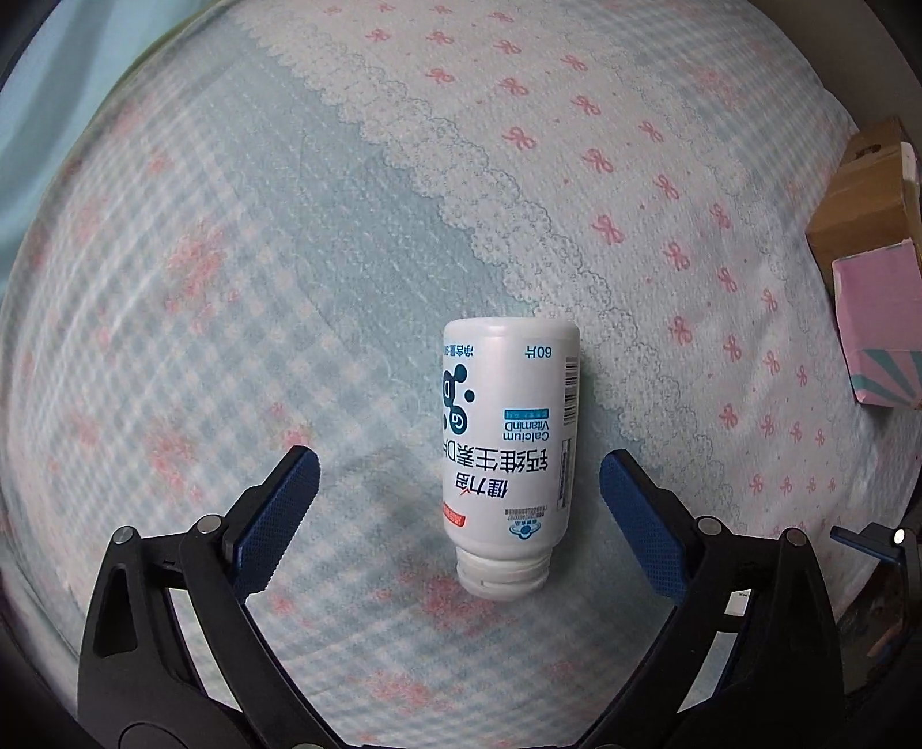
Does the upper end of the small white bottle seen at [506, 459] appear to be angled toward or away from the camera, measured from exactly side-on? Toward.
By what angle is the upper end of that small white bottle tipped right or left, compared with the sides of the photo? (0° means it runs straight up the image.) 6 degrees right.
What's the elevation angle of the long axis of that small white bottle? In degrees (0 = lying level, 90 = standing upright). 4 degrees.
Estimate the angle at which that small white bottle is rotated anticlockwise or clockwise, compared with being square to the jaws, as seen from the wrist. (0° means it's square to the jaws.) 3 degrees clockwise.
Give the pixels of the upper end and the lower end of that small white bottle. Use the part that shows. [518, 317] and [489, 599]
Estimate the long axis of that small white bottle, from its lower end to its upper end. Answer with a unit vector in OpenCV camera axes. [0.06, -0.99, -0.10]
